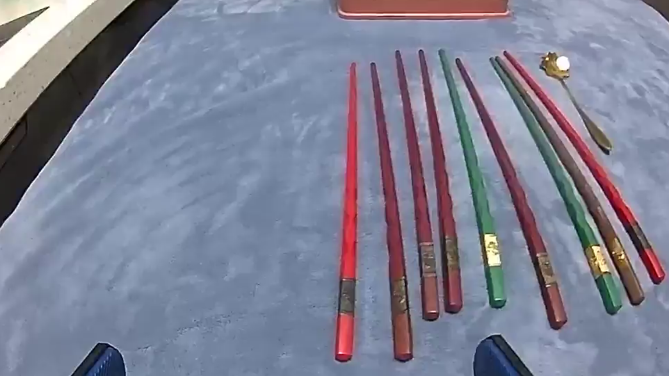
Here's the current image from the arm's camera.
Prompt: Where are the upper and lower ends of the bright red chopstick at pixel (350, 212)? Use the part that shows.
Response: (352, 62) and (343, 361)

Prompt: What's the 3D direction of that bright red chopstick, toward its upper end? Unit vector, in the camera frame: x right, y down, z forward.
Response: (0.05, -0.71, 0.70)

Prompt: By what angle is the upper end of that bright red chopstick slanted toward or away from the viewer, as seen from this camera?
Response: 48° away.

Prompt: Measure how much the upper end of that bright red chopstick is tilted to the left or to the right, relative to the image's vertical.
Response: 2° right.

